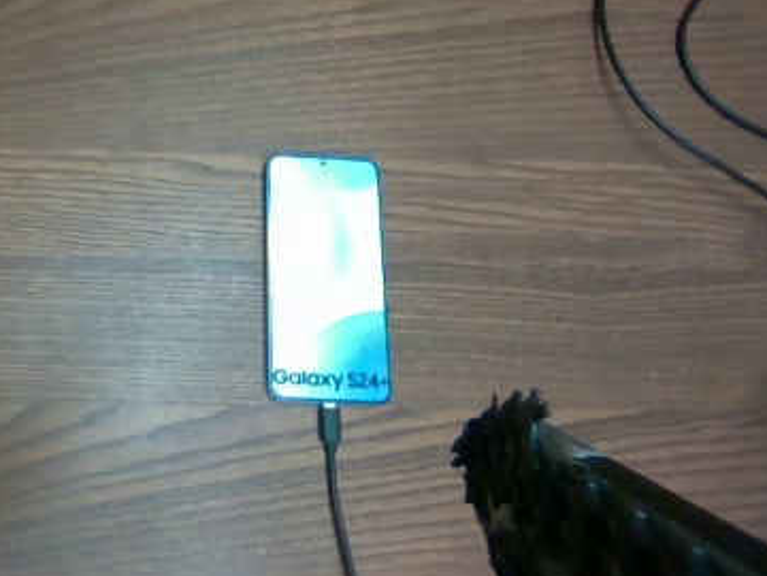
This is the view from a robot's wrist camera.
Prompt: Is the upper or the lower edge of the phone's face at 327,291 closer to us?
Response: lower

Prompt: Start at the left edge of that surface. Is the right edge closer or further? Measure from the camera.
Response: further

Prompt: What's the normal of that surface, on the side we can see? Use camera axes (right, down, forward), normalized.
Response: x=0.37, y=-0.16, z=-0.91

